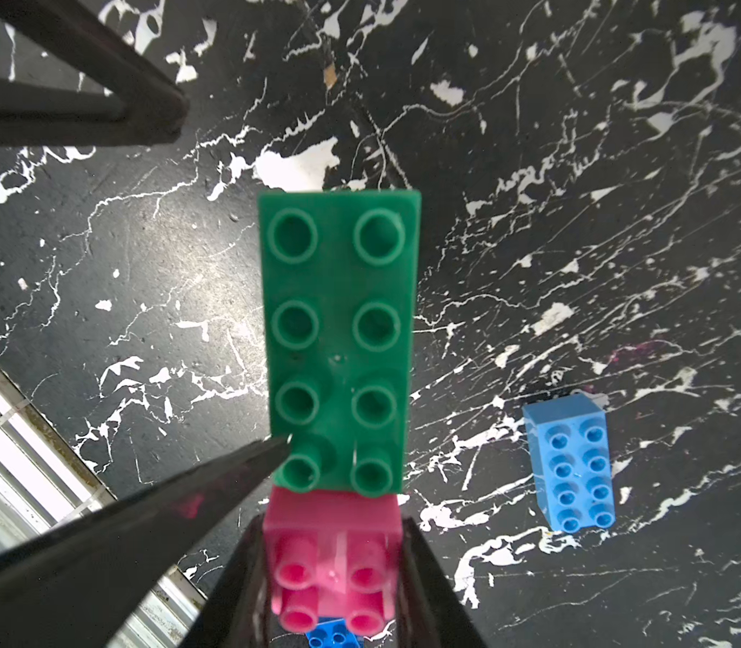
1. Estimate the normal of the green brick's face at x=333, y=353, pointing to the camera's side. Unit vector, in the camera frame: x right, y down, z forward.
(0.01, 0.27, -0.96)
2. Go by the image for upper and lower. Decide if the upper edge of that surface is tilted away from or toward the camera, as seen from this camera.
toward
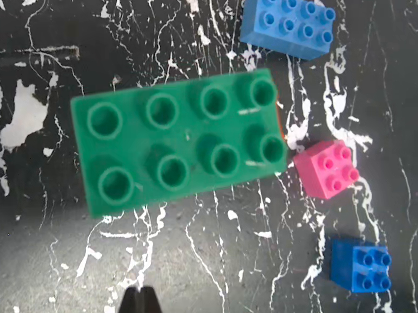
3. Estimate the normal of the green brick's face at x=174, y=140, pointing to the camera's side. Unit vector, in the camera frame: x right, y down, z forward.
(0.41, -0.01, -0.91)
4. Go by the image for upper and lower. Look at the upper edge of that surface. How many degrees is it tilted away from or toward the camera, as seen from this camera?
3° away
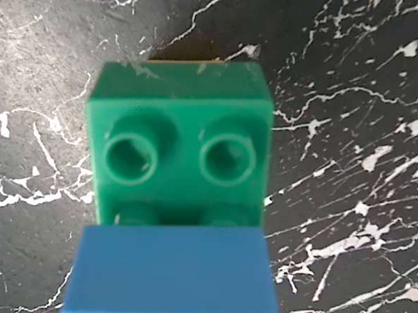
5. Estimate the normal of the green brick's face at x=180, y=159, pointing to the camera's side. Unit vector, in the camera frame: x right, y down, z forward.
(0.07, 0.41, -0.91)
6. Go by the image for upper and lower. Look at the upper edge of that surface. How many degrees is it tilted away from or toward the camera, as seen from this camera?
25° toward
